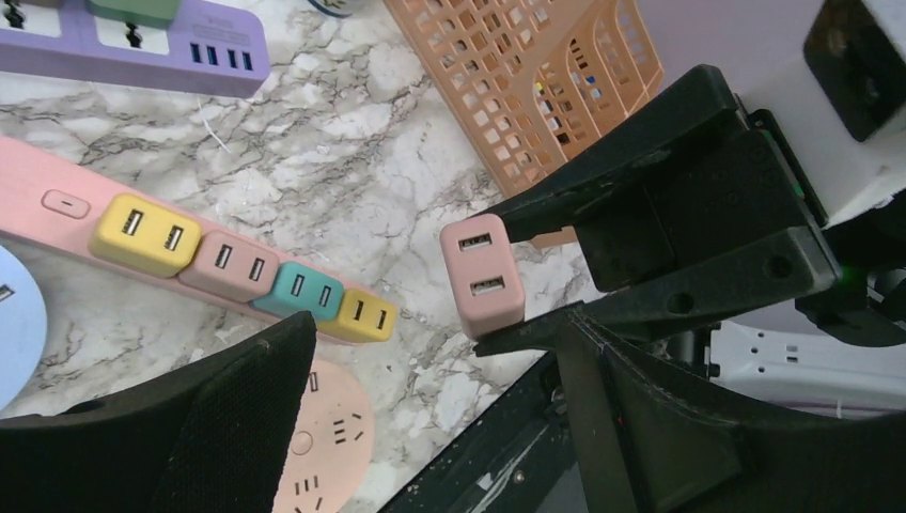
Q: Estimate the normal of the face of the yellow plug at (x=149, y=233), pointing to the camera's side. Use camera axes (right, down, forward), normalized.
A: [0.67, -0.14, -0.72]
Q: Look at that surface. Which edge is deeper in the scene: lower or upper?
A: upper
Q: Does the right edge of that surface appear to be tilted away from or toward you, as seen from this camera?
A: away
